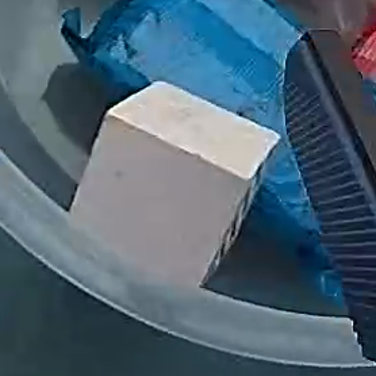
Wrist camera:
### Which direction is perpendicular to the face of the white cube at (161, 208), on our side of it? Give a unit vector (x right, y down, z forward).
[-0.24, 0.22, -0.95]

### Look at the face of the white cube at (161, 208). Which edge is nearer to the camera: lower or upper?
The upper edge

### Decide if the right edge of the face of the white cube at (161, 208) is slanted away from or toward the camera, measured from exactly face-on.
Toward the camera

